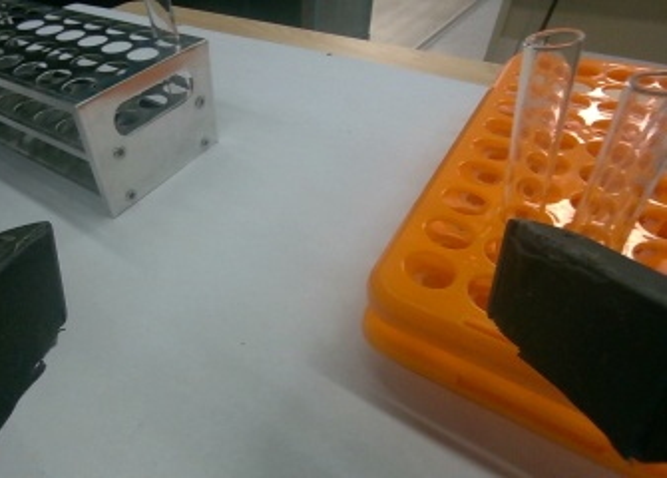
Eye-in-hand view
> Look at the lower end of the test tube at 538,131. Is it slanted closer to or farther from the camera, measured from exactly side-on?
farther from the camera
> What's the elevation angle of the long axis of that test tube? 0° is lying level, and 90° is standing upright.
72 degrees
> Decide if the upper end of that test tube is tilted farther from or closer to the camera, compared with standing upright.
closer to the camera
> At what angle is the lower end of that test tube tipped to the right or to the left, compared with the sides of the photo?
8 degrees to the left
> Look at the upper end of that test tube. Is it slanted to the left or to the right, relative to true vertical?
to the left
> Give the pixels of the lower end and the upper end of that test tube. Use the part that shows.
524,222 and 553,29
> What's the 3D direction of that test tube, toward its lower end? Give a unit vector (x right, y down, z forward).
x=0.21, y=0.61, z=0.76
